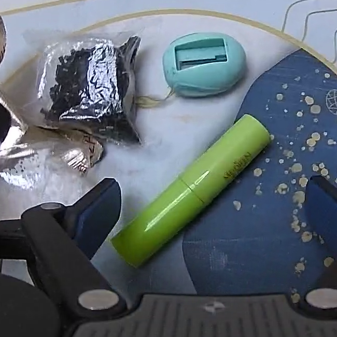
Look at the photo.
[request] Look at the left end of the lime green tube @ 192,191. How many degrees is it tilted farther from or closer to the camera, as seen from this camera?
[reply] Farther by 2 degrees.
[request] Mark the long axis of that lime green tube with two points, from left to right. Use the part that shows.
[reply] 122,257 and 260,123
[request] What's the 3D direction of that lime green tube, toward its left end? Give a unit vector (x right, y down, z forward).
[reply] (-0.72, 0.70, 0.04)
